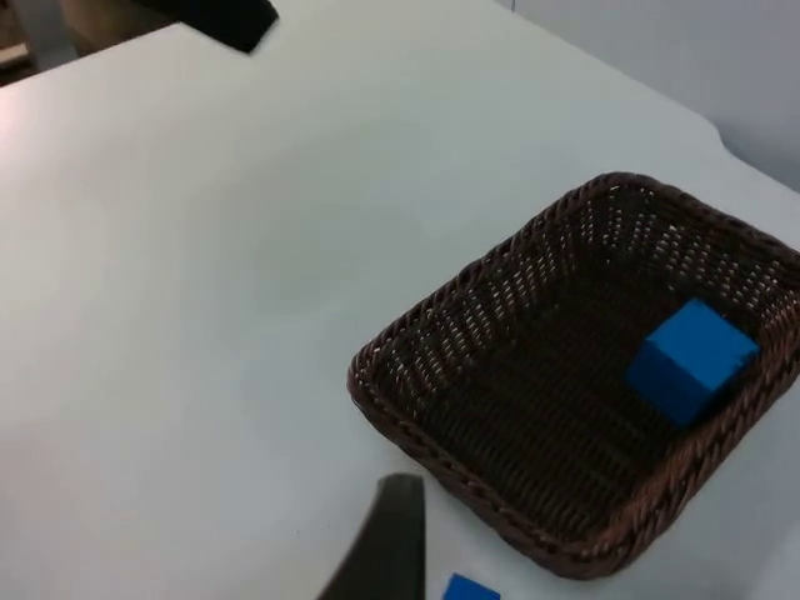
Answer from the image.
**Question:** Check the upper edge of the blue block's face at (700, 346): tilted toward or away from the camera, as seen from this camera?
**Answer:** away from the camera

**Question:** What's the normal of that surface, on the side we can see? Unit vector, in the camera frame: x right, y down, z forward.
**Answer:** [0.03, -0.61, -0.80]

